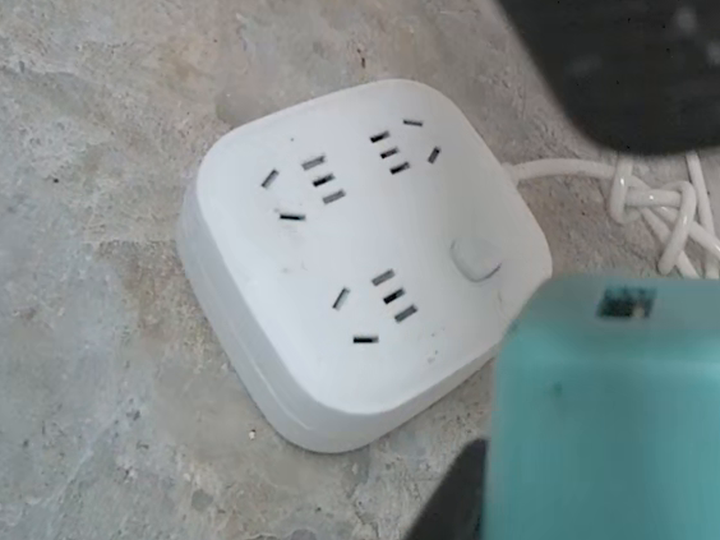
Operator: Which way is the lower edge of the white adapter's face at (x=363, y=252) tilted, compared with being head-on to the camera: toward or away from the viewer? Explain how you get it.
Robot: Normal (right, down, forward): (0.29, -0.46, -0.84)
Result: toward
